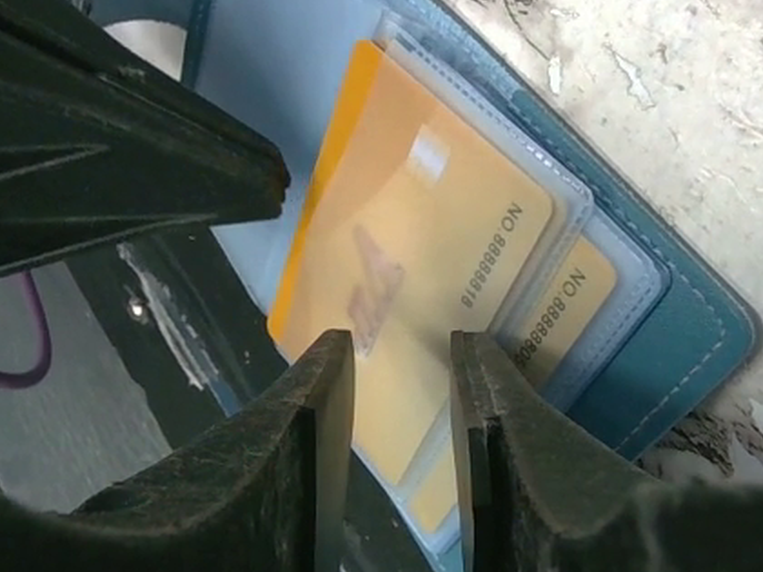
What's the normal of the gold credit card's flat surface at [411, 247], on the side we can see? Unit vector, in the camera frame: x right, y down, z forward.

[-0.75, 0.24, -0.62]

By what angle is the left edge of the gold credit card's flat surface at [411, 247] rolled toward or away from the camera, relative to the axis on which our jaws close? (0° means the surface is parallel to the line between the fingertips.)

away from the camera by 45 degrees

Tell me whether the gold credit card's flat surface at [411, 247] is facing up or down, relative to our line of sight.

down

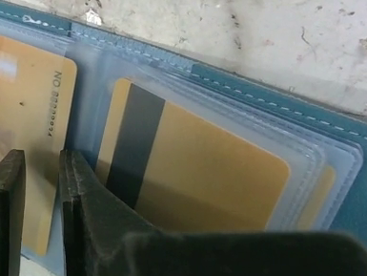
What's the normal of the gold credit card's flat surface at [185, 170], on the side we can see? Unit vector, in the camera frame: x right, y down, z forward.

[-0.28, 0.29, -0.91]

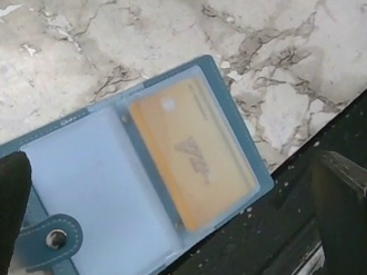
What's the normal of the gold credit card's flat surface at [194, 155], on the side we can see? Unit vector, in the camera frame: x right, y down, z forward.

[0.50, -0.19, -0.84]

